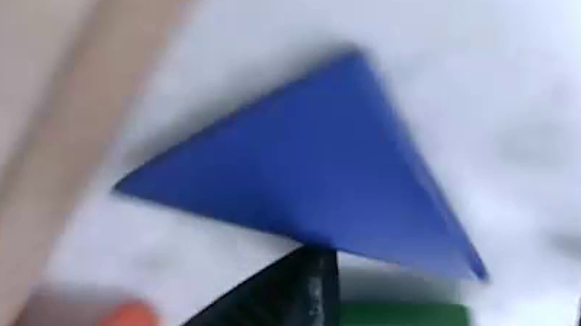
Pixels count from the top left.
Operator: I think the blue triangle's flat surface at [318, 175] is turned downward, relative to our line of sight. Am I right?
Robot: Yes
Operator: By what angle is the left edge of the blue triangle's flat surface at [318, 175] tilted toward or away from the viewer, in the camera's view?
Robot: 5° away
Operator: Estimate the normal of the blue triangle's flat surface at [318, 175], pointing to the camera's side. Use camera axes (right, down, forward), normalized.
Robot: (-0.12, 0.41, -0.91)
